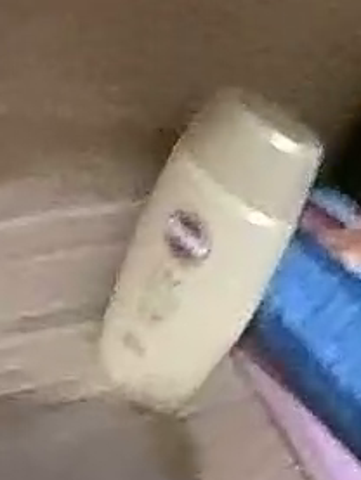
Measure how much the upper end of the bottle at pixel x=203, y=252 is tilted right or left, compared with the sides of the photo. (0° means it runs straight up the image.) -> 24° right
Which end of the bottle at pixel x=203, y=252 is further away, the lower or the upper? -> The lower end
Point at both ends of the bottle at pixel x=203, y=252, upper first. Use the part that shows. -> x=268, y=103 and x=134, y=401
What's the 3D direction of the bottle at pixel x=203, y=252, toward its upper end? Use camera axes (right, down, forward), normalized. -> x=0.37, y=-0.82, z=-0.44
